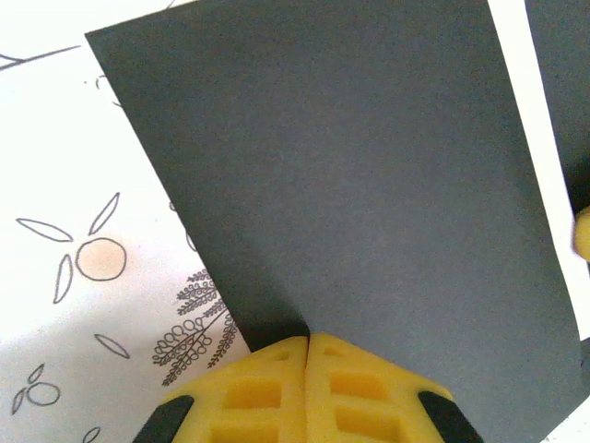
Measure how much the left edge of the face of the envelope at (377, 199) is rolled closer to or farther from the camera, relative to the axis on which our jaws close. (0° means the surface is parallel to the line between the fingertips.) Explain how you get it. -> Normal (right, down, forward): x=0.42, y=0.08, z=-0.91
Line between the fingertips: x=1.00, y=-0.02, z=-0.02
Result: Closer by 26°.
